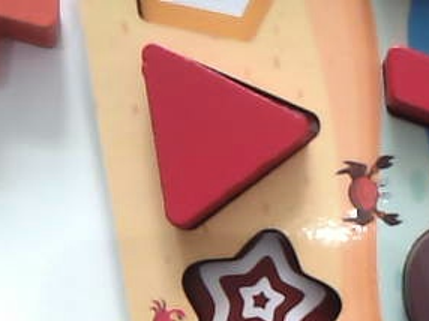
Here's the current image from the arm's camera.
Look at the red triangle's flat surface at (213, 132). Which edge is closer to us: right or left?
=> Right
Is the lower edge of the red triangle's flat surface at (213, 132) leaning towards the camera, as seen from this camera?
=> Yes
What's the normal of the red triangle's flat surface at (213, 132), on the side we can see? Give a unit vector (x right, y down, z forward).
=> [-0.17, -0.15, -0.97]
